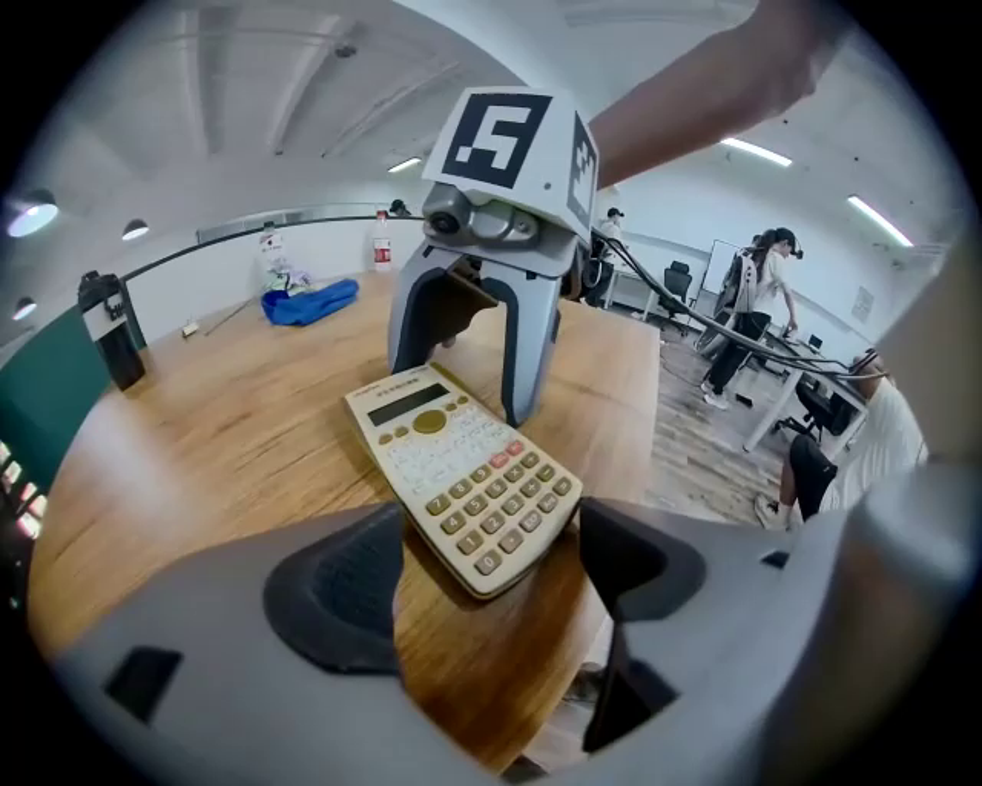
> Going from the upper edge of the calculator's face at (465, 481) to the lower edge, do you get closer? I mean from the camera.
yes
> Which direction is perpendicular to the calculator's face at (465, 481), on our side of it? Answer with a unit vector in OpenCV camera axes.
(0.06, -0.76, -0.65)
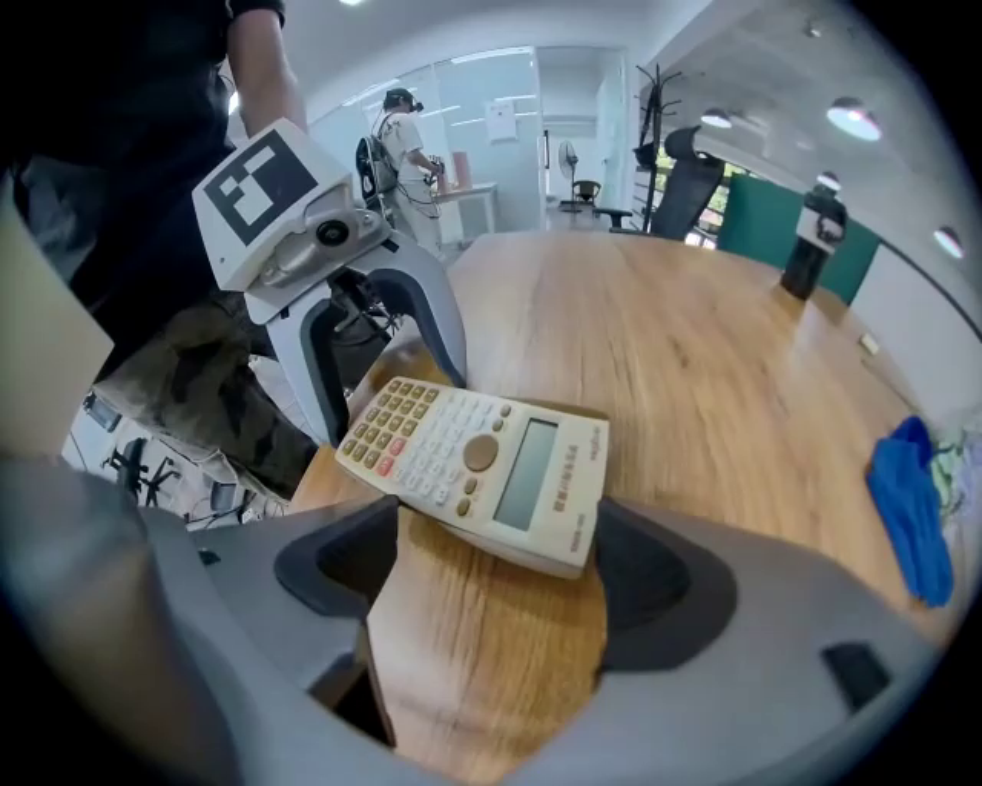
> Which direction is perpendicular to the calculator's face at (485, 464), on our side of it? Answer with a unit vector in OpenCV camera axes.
(-0.16, -0.62, -0.77)
